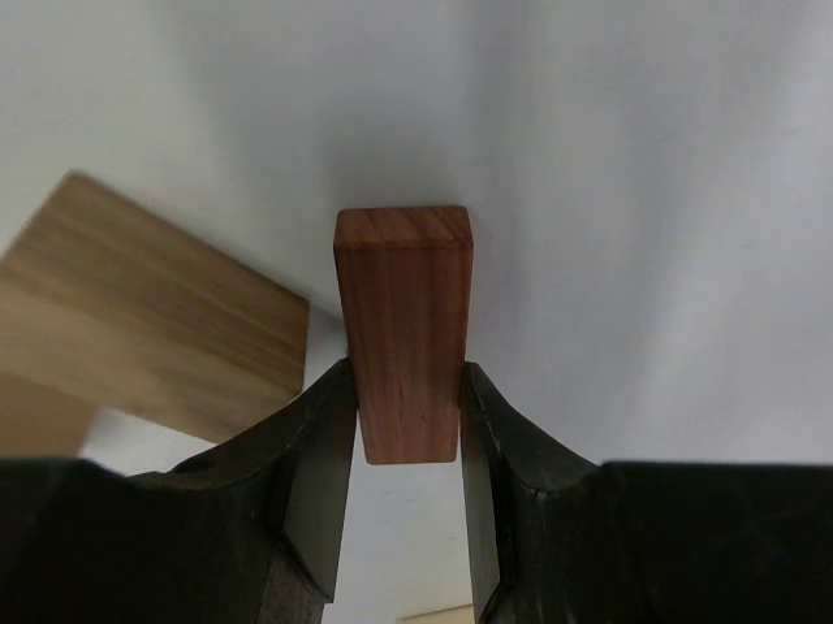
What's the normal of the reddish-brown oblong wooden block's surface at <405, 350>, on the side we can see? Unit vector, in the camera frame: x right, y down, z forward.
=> [-0.02, 0.70, -0.72]
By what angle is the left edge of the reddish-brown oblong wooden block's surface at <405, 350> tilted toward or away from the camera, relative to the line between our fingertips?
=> 0°.
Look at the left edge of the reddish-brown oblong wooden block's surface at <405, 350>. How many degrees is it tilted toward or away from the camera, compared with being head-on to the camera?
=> Away by 3°.
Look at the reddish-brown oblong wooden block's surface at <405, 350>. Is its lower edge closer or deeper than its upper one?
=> Deeper.
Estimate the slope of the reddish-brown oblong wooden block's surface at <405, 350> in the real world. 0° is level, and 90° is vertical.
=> 7°.
